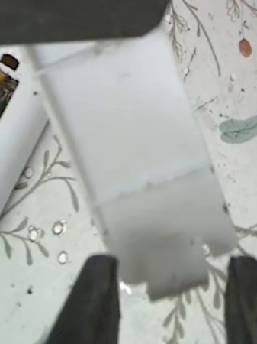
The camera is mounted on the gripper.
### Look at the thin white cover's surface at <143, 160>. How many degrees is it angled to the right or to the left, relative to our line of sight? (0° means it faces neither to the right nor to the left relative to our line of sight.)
To the left by 3°.

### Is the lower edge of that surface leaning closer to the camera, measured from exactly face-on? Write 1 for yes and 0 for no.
0

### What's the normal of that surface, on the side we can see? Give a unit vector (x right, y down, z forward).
[-0.07, 0.45, -0.89]

